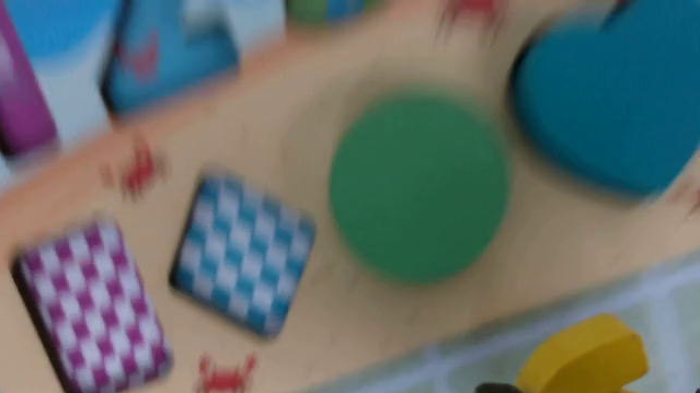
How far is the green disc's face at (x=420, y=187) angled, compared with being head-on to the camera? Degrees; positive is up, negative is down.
-4
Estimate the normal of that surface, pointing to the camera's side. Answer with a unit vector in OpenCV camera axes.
(-0.03, 0.09, -1.00)
